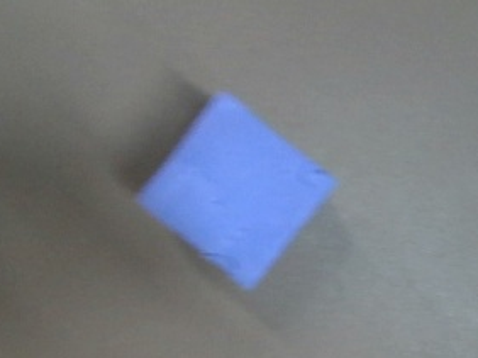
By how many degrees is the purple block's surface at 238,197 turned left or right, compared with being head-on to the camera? 1 degree right
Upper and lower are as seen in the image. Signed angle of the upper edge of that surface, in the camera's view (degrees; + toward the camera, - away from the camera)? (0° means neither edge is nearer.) 3
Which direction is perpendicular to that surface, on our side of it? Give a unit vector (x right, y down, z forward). (0.02, 0.02, -1.00)
